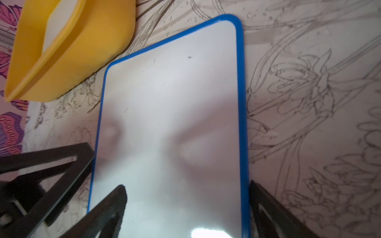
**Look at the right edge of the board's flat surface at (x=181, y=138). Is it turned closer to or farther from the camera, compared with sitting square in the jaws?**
closer to the camera

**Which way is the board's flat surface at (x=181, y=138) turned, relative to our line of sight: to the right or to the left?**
to the left

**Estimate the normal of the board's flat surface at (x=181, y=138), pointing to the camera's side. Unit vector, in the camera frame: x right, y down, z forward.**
[-0.48, -0.14, -0.87]

